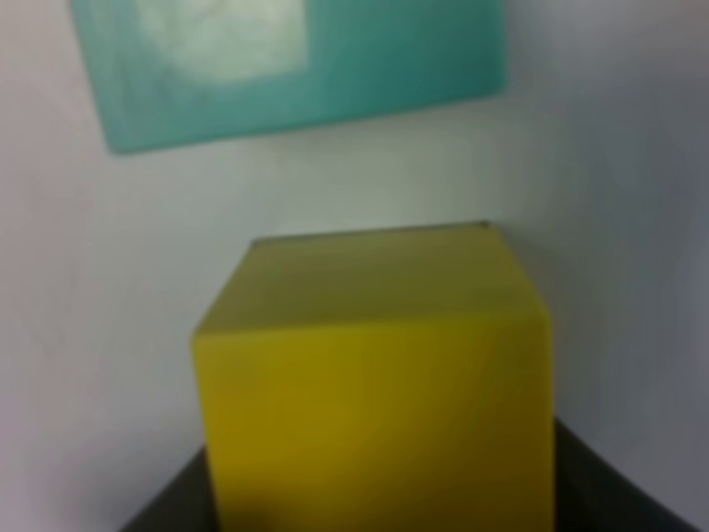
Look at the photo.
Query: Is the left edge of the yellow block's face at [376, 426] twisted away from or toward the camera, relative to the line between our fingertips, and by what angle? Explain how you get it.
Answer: Normal (right, down, forward): (-0.01, 0.30, -0.96)
Line between the fingertips: (1.00, 0.01, 0.03)
Result: 2 degrees away.
